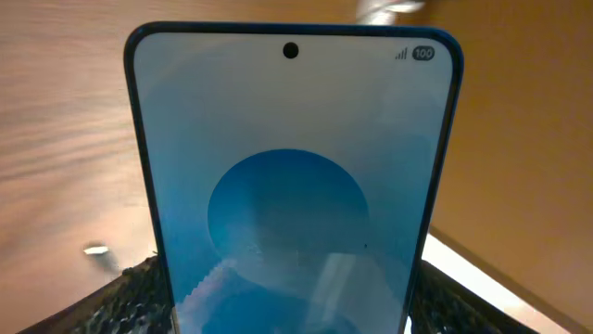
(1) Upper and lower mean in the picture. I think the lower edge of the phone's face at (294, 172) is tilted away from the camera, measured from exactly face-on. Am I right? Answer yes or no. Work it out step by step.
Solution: Normal (right, down, forward): [0.00, 0.38, -0.93]
Result: Yes.
